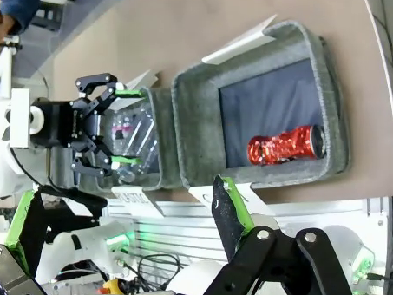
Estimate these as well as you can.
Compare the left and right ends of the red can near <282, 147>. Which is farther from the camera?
Left
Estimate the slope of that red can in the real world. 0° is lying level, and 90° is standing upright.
3°
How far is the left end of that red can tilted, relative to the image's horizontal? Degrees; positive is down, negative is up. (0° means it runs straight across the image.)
13
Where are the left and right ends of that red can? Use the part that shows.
<247, 155> and <316, 139>
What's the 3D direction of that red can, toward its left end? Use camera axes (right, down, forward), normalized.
[-0.67, 0.16, 0.72]
